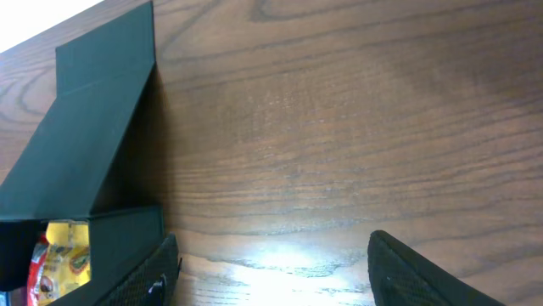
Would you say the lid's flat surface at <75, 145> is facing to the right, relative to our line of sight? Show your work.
Normal (right, down, forward): x=-0.41, y=-0.48, z=-0.78
Result: no
